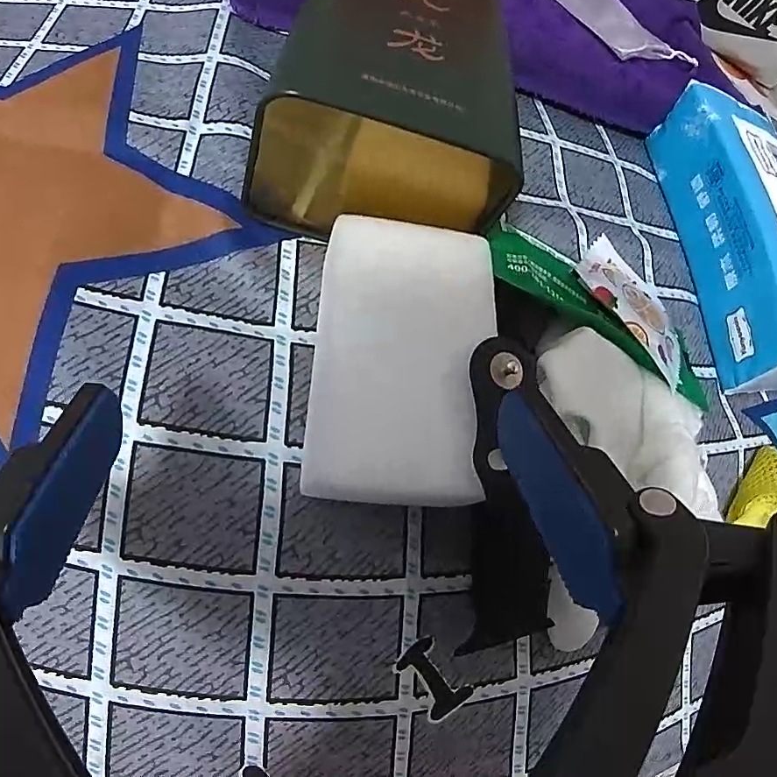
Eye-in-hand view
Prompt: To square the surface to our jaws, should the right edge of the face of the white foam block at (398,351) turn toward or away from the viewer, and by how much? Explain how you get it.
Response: Normal (right, down, forward): x=0.22, y=-0.28, z=-0.93
Line between the fingertips: x=0.99, y=-0.02, z=0.16
Result: turn it 4° toward the viewer

